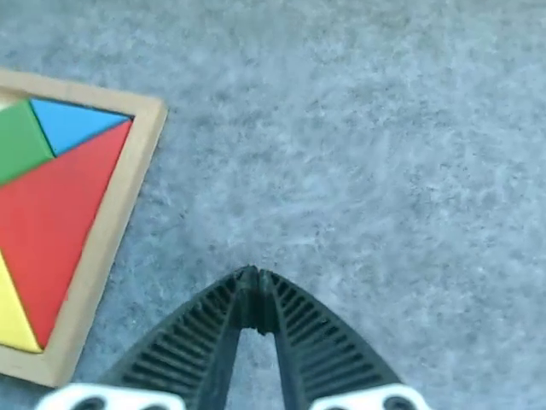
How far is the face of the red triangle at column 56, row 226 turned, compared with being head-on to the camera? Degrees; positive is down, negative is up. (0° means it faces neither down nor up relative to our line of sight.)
-18
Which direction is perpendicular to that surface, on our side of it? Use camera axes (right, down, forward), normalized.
x=0.01, y=-0.33, z=-0.94
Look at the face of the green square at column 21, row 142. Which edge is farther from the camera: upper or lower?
Upper
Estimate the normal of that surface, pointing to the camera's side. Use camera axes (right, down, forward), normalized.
x=-0.02, y=-0.36, z=-0.93
